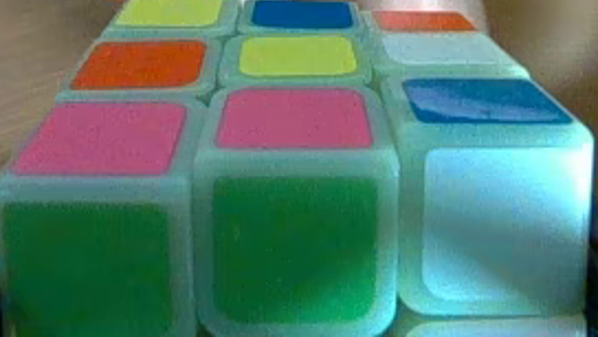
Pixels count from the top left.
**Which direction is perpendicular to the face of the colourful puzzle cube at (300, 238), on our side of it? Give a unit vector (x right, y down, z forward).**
(0.03, 0.45, -0.89)

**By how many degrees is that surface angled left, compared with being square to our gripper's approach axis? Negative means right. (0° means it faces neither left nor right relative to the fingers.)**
-2

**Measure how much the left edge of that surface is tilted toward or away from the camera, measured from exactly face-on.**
2° toward

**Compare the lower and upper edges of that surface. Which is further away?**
Lower

